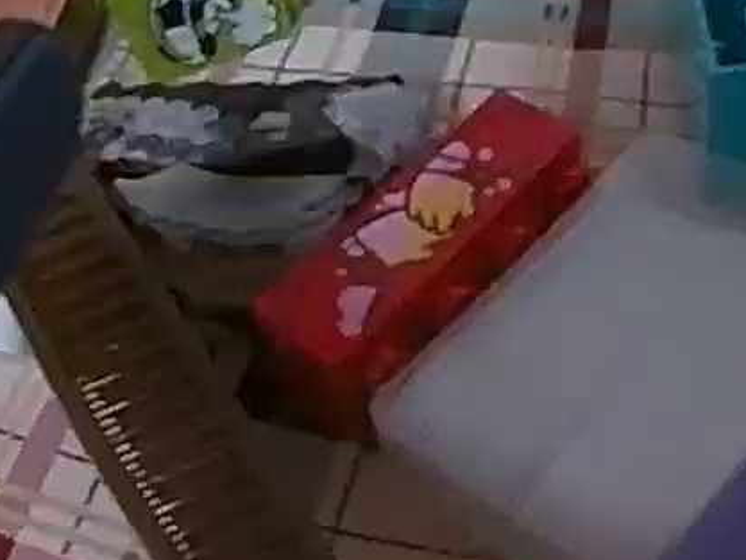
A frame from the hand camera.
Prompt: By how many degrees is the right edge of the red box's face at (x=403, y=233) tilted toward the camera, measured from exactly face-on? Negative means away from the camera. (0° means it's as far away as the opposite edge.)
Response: 6

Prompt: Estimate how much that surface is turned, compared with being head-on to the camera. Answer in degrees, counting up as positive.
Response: 36

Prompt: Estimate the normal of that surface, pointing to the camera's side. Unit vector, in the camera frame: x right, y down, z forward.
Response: (-0.10, -0.56, -0.83)

